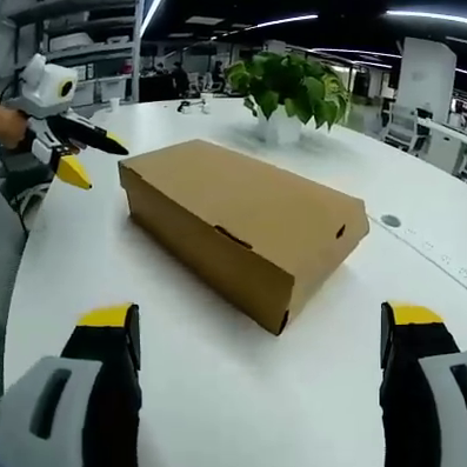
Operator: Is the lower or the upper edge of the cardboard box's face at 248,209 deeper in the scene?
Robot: the upper edge
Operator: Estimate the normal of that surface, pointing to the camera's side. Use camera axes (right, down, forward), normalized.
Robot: [0.02, -0.79, -0.61]
